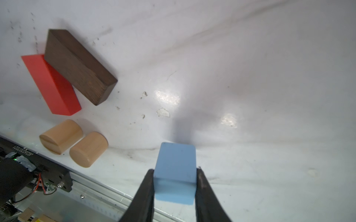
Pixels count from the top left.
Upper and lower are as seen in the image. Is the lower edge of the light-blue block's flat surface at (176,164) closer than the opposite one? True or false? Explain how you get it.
Normal (right, down, forward): (0.05, -0.84, -0.53)
Result: True.

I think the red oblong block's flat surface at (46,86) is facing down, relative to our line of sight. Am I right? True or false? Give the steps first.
Normal (right, down, forward): (-0.23, 0.47, -0.85)
Result: True.

